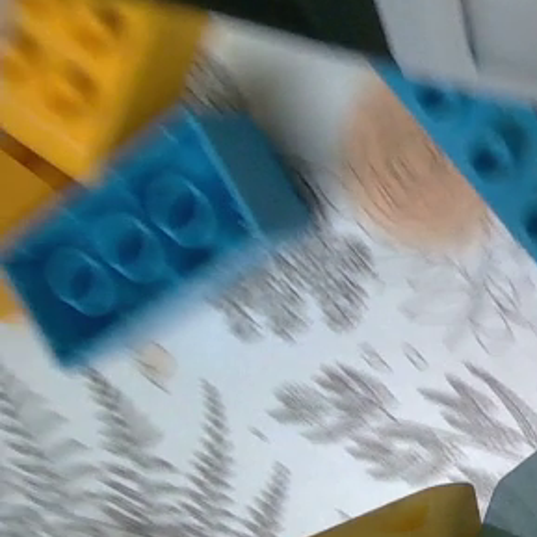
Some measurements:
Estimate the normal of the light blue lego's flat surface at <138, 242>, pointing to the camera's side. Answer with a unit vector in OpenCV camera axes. x=-0.54, y=0.20, z=-0.81
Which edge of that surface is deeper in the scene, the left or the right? The left edge
